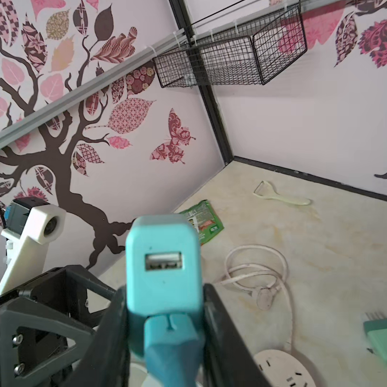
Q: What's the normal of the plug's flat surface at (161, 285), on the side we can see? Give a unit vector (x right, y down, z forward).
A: [0.16, 0.01, -0.99]
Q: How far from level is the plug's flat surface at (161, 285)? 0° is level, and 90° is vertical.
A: 60 degrees.
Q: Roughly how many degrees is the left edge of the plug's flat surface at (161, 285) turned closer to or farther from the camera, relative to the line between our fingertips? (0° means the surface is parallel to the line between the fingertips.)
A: 2 degrees closer.
